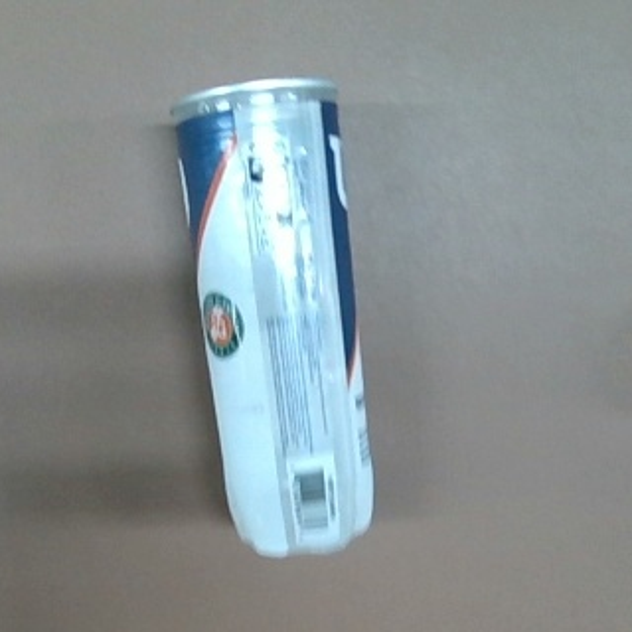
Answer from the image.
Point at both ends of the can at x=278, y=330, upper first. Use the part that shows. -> x=251, y=81 and x=301, y=555
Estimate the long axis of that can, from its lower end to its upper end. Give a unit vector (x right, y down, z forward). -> x=-0.10, y=-0.99, z=-0.11
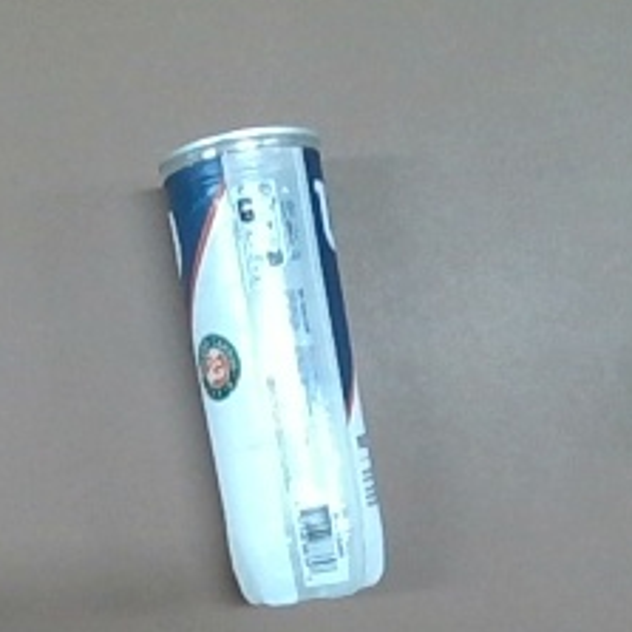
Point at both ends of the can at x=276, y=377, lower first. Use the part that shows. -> x=317, y=600 and x=231, y=134
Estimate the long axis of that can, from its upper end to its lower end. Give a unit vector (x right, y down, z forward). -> x=0.18, y=0.98, z=-0.10
